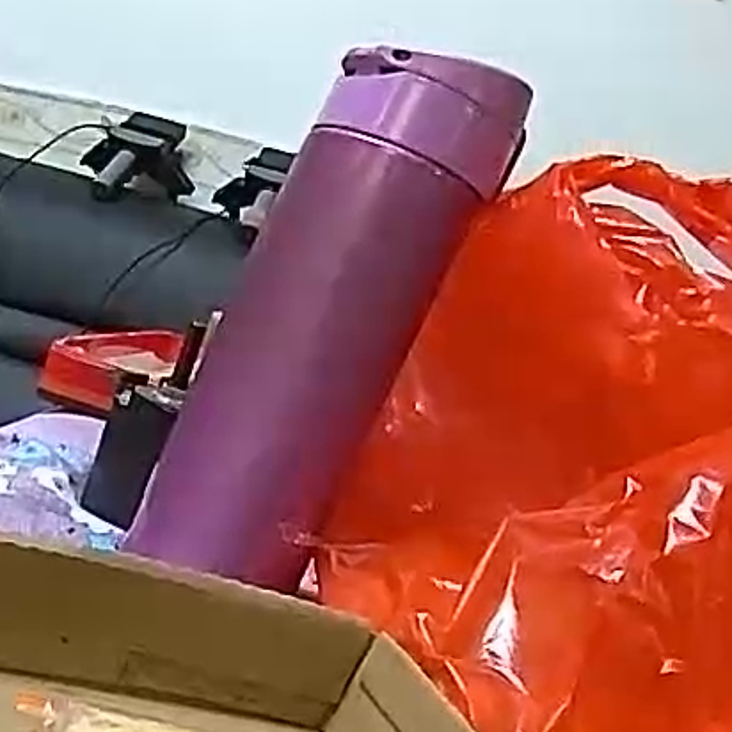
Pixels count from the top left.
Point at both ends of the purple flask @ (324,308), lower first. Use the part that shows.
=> (201,582) and (454,44)
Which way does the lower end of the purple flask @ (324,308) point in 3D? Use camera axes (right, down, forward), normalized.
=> x=-0.41, y=0.91, z=-0.05
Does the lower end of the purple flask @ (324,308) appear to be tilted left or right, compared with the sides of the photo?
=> left
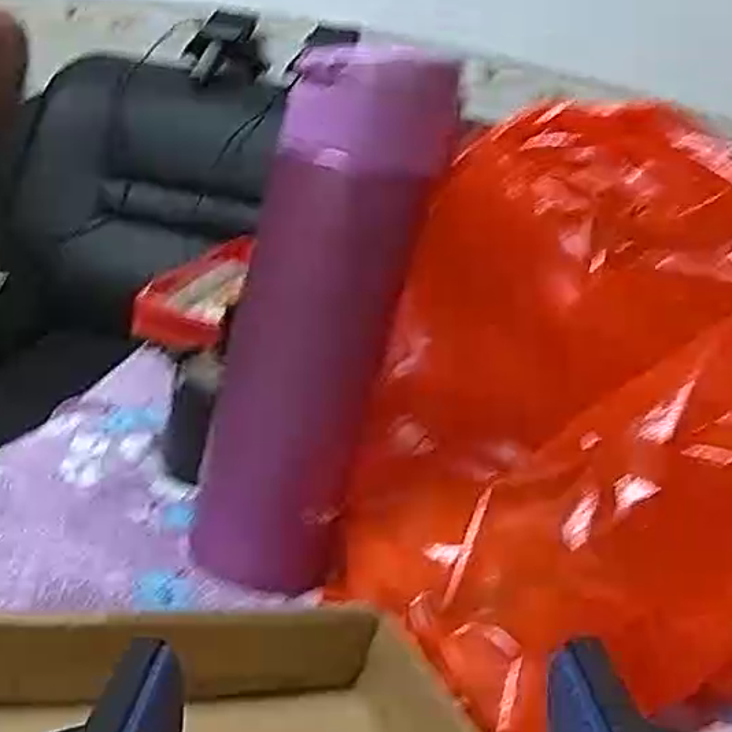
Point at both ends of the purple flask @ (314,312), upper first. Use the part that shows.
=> (387,42) and (246,586)
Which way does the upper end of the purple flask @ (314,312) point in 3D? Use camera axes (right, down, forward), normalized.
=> x=0.26, y=-0.94, z=-0.22
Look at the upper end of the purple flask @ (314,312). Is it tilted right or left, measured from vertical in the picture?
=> right
